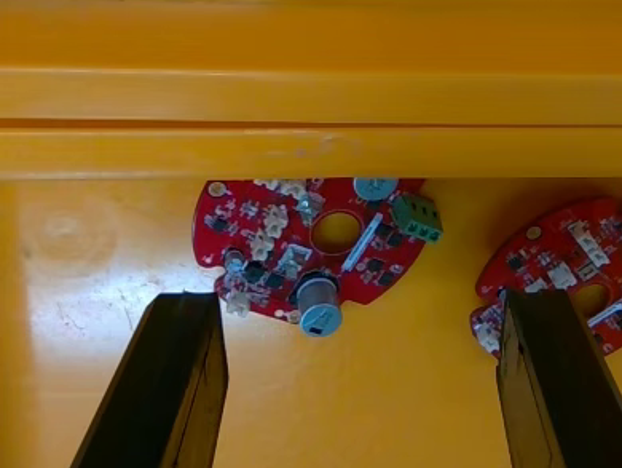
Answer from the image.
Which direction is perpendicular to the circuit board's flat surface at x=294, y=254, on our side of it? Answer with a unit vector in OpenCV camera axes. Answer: x=0.14, y=0.64, z=-0.76
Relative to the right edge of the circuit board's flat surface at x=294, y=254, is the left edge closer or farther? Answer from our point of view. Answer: closer
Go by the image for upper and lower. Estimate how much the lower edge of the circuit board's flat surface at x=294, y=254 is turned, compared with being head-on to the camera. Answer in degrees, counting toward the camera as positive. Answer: -42
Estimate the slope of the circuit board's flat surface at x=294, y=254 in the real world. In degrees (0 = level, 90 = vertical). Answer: 10°
